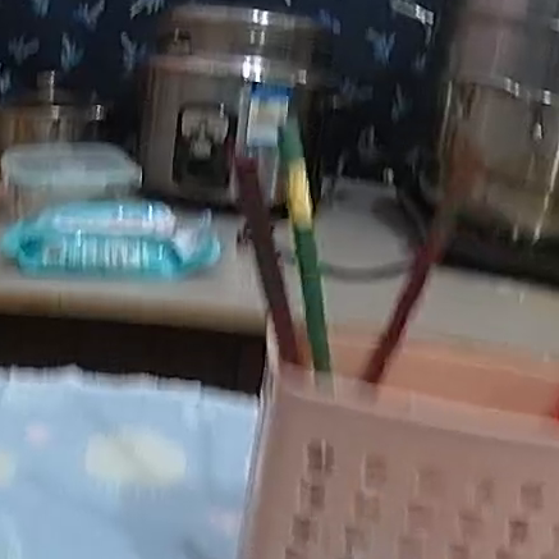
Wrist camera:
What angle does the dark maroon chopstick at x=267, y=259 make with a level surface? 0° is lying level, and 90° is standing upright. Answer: 67 degrees
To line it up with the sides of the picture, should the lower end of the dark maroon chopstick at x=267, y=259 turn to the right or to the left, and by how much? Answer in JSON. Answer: {"turn": "left", "degrees": 13}
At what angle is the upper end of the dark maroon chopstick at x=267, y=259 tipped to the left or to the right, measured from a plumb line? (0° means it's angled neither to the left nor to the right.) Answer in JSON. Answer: {"direction": "left", "degrees": 18}
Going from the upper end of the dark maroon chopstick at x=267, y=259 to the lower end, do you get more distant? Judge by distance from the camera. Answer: yes
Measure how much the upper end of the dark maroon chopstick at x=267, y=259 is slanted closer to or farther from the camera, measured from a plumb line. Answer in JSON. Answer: {"direction": "closer", "degrees": 16}
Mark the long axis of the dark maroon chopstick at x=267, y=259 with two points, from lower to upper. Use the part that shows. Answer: x=292, y=368 and x=241, y=152
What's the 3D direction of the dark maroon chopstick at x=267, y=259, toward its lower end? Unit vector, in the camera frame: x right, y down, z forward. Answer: [0.18, 0.82, 0.55]
